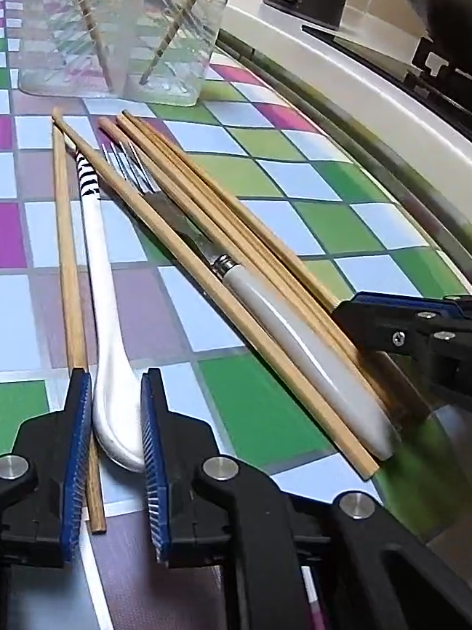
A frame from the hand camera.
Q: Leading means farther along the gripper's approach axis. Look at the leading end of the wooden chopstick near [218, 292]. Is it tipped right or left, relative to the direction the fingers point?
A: Left
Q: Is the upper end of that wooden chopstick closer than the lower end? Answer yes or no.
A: No
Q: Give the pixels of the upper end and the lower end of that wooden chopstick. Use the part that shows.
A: [51, 116] and [373, 474]
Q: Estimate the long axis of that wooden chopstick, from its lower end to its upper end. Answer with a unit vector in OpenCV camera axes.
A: [-0.63, -0.70, 0.33]
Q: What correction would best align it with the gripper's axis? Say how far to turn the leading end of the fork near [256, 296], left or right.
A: Turn it right by 32 deg
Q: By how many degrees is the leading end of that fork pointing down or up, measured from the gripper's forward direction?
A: Up by 29 deg
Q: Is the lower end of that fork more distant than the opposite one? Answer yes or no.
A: No
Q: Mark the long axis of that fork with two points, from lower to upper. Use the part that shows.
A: [396, 451] and [104, 148]
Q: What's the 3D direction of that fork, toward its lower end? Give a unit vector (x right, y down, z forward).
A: [0.62, 0.67, -0.41]
